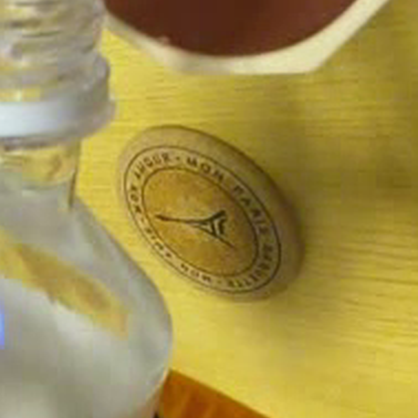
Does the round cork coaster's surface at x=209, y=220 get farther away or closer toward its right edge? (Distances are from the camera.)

closer

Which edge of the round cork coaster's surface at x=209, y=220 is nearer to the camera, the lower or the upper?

the upper edge

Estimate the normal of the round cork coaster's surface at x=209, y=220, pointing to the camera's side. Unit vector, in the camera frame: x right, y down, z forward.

[-0.58, 0.55, -0.60]

